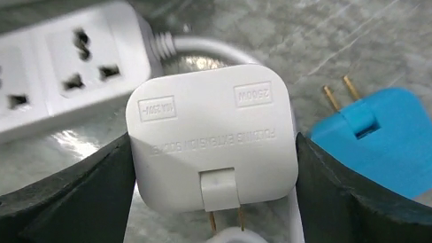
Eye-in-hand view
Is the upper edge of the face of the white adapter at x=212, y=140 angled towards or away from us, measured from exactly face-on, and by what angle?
towards by 8°
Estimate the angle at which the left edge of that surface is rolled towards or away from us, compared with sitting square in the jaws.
away by 2°
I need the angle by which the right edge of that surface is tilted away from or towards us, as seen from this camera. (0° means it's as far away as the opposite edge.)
towards by 5°
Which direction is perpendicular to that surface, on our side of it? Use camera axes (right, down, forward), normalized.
x=-0.07, y=0.08, z=-0.99
